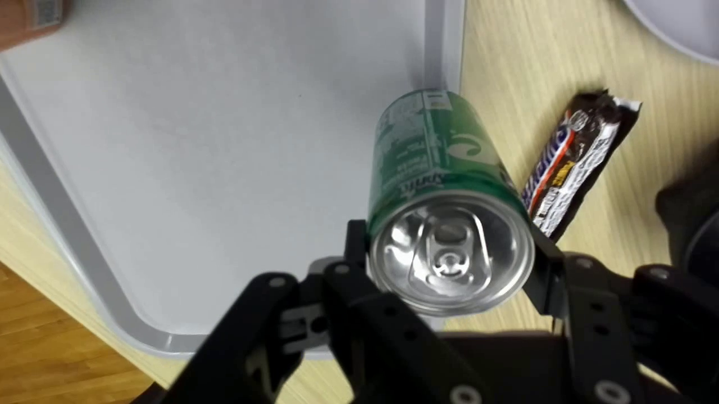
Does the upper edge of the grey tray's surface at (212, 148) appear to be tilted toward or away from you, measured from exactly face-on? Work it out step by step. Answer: Normal (right, down, forward): (-0.05, 0.57, -0.82)
Result: toward
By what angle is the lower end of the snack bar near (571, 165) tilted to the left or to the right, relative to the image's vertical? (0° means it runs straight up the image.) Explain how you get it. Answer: Ends: lower (534, 232); upper (612, 91)
Result: left by 29°
